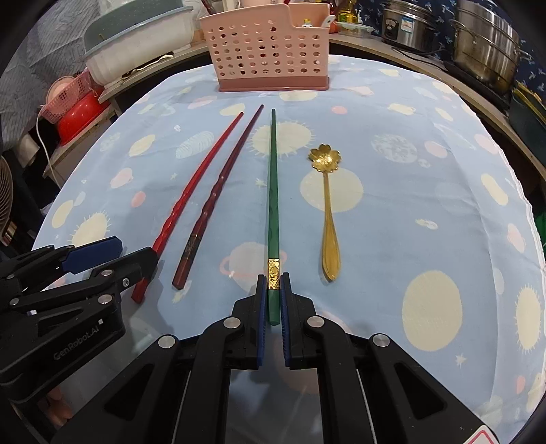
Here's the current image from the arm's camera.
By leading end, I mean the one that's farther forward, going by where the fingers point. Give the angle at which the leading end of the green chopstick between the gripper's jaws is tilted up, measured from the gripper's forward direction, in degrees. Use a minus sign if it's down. 43
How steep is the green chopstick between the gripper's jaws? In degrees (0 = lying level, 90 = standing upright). 1 degree
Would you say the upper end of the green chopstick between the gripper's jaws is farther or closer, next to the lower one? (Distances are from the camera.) farther
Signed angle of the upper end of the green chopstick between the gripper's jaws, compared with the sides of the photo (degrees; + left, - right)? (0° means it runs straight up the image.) 0
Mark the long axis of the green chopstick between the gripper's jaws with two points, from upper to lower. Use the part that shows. (273, 108) and (274, 325)
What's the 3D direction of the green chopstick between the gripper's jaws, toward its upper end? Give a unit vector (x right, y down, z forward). [0.00, -0.83, 0.56]
